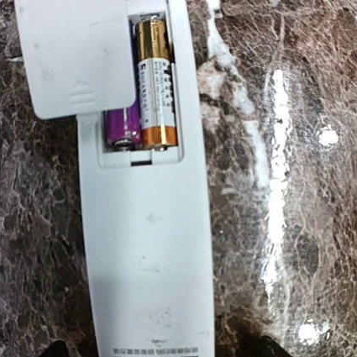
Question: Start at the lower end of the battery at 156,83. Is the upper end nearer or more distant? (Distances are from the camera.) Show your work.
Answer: Ends: upper 151,16; lower 159,149
Axis, lower to upper (right, down, forward): x=-0.06, y=-0.99, z=0.12
Result: more distant

